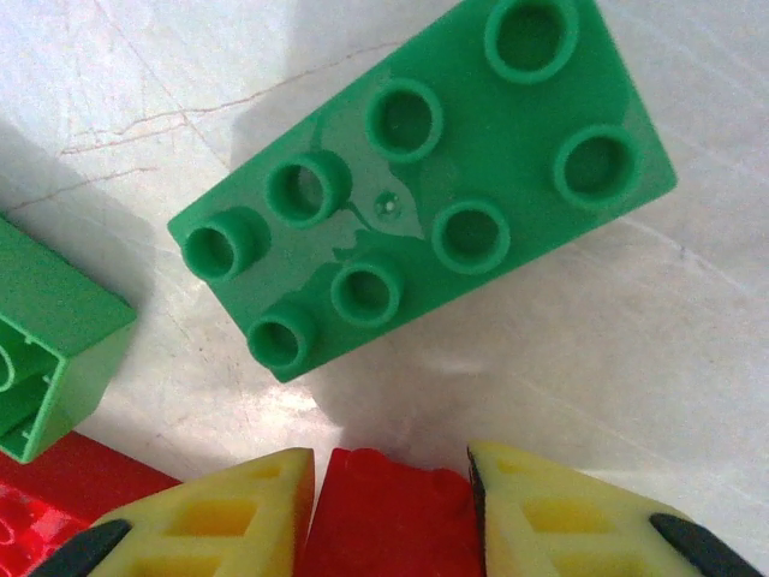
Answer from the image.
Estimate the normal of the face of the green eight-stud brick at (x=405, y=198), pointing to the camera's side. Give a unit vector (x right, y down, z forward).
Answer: [-0.22, 0.33, -0.92]
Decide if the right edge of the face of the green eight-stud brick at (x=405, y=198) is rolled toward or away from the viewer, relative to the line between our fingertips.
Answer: Toward
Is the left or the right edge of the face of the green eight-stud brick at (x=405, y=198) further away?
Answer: Left
